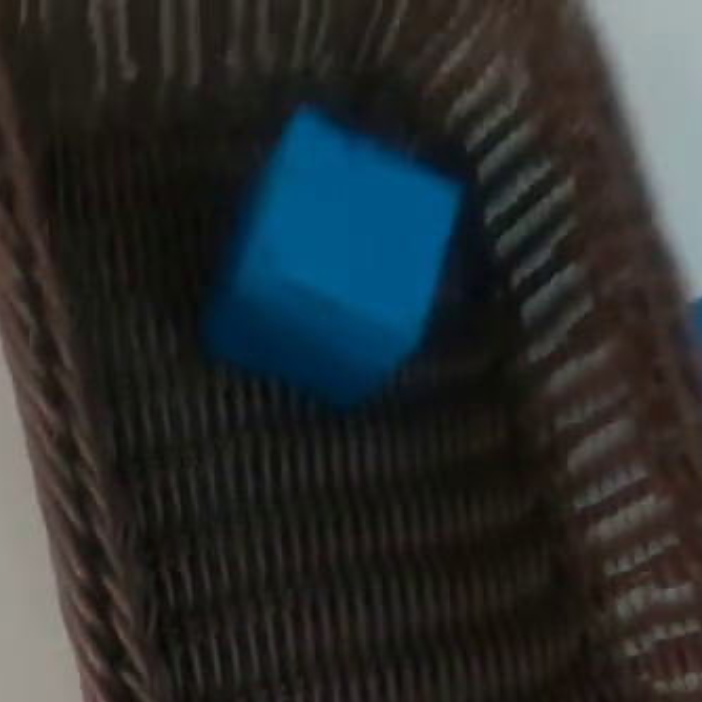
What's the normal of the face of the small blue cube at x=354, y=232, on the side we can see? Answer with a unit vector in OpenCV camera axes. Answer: x=0.36, y=-0.35, z=-0.86
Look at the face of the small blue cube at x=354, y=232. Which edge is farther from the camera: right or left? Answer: right
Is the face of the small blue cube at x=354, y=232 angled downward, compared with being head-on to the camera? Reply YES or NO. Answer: NO
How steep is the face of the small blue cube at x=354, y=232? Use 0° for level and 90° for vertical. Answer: 4°
